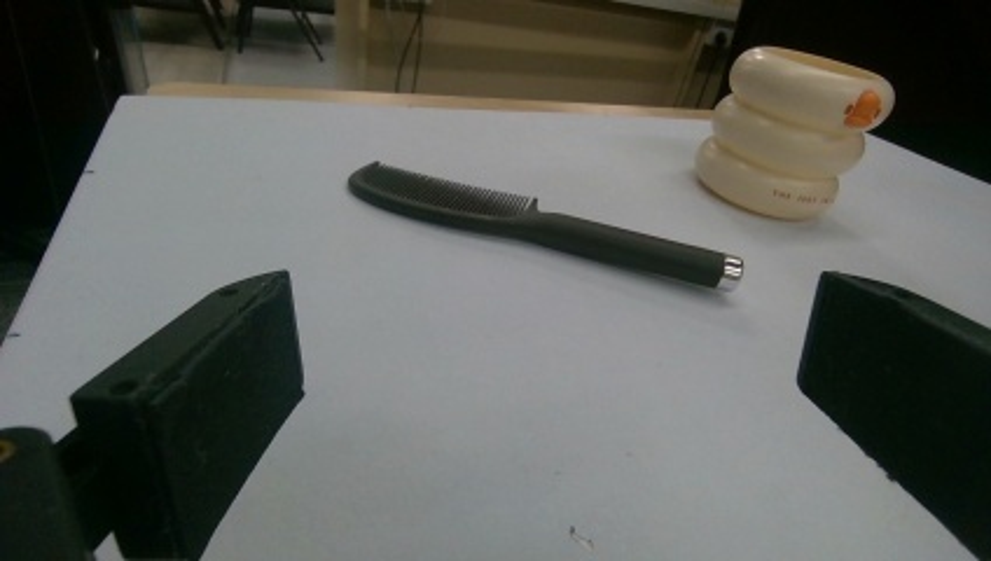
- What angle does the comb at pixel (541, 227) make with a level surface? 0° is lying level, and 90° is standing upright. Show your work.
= Ends: left (349, 177); right (740, 279)
Axis, right to left (right, down, forward): [-0.94, -0.27, 0.21]
Up: [0.17, -0.80, -0.58]
Result: 4°
